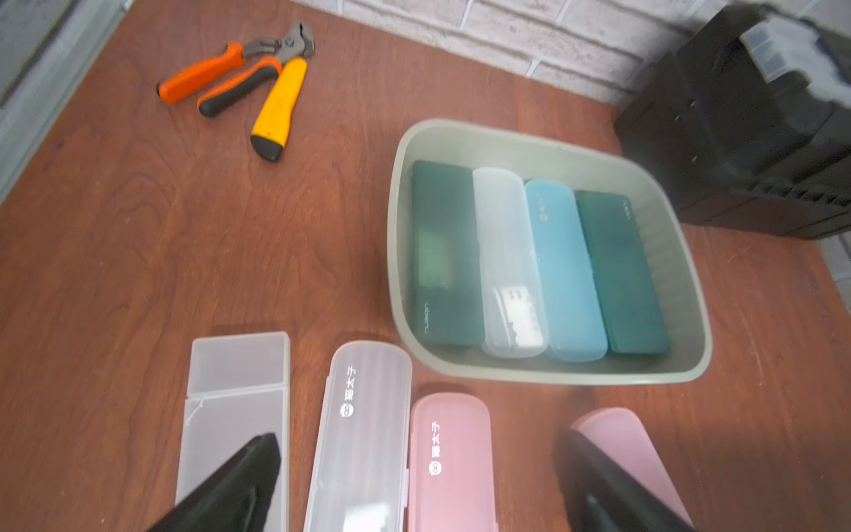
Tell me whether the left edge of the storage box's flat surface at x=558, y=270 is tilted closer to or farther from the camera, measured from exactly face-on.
closer
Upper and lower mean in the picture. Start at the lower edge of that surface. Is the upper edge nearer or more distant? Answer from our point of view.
more distant
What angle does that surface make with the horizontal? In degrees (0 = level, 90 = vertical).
5°
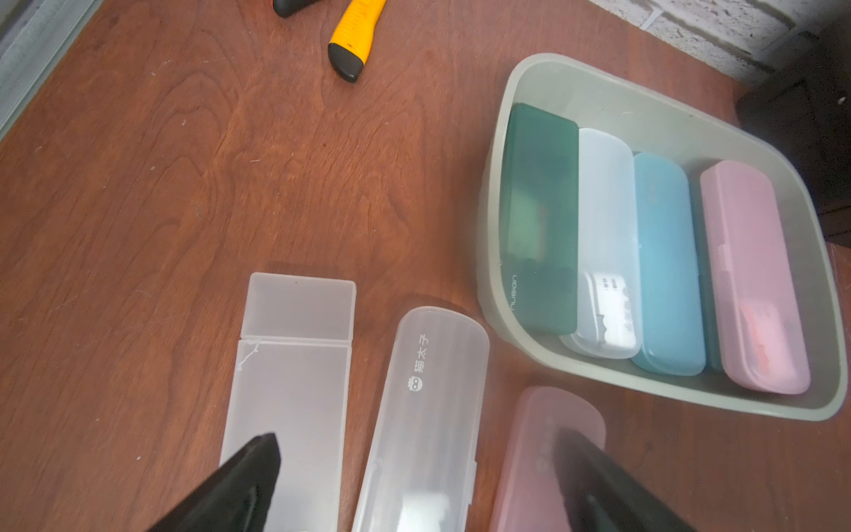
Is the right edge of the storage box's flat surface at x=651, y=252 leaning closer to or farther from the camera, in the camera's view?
farther
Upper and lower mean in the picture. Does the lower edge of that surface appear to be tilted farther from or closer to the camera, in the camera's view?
closer
